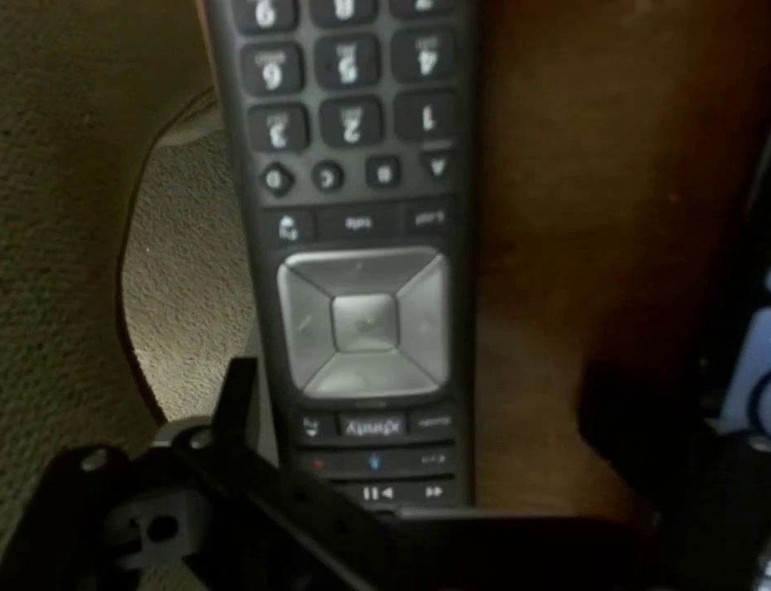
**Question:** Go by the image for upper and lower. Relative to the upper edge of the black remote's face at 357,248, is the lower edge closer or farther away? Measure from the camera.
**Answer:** Farther away

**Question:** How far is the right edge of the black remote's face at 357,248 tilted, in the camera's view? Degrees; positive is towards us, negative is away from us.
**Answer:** -2

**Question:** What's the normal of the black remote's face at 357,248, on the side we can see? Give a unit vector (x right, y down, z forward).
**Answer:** (0.07, 0.35, -0.93)

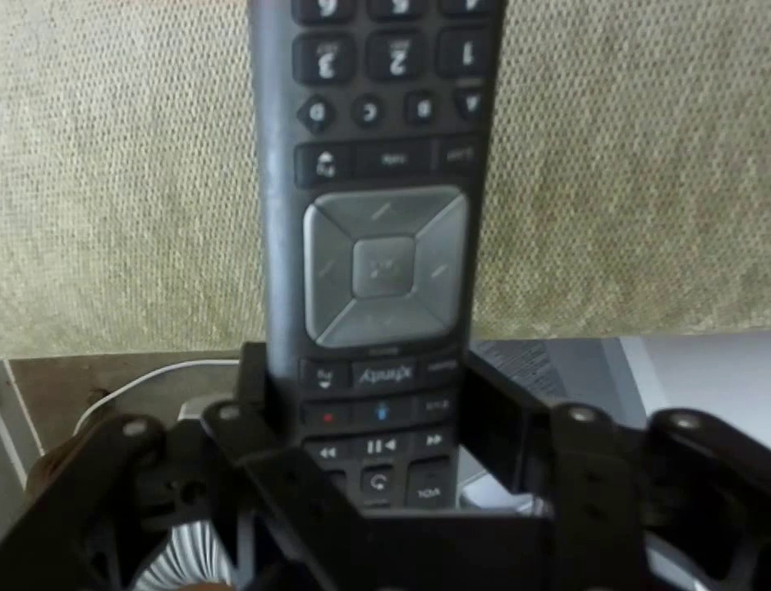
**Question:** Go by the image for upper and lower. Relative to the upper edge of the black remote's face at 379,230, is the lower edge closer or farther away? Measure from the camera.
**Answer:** Farther away

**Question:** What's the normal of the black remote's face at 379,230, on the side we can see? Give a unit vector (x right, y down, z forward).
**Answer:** (0.31, 0.34, -0.89)

